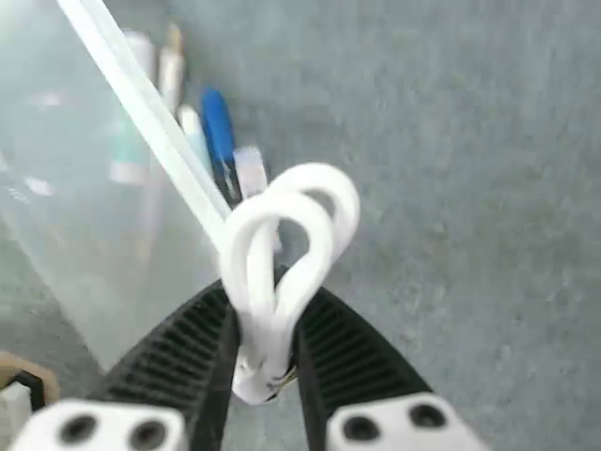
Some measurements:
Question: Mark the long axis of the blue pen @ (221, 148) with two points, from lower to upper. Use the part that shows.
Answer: (232, 206) and (208, 87)

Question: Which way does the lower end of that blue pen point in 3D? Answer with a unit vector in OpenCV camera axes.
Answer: [0.17, 0.97, 0.14]

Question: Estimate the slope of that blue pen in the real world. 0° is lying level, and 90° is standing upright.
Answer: 4 degrees

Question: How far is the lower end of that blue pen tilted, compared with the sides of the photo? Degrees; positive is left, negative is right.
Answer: -11

